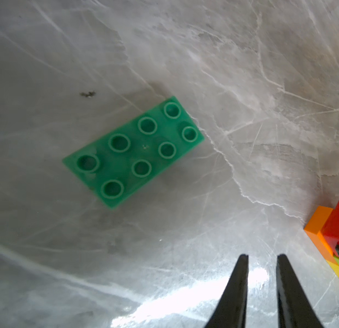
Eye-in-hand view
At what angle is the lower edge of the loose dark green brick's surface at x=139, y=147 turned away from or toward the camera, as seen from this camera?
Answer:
toward by 5°
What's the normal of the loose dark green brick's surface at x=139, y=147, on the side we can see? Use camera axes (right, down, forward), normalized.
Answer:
(0.13, -0.02, -0.99)
